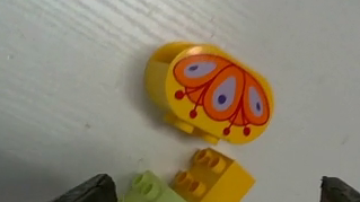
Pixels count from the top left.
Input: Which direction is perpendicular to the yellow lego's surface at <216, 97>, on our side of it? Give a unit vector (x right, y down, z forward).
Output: (0.38, 0.14, -0.92)
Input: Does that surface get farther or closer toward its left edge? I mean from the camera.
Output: closer
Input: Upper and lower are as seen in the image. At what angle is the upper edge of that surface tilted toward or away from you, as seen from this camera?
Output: toward me by 9 degrees
